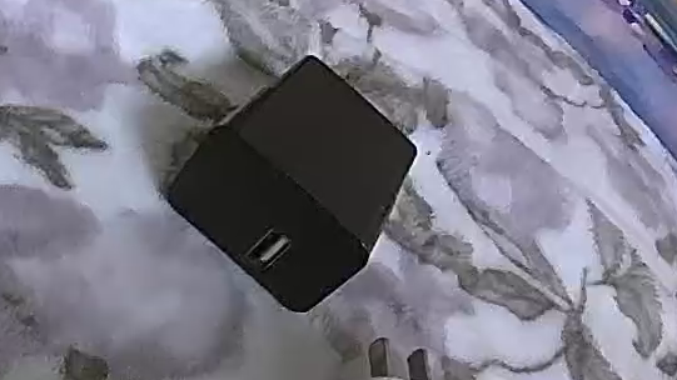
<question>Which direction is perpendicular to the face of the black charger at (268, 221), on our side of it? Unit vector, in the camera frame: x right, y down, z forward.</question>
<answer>x=-0.31, y=0.45, z=-0.83</answer>
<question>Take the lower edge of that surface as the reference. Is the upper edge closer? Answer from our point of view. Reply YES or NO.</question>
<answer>YES</answer>
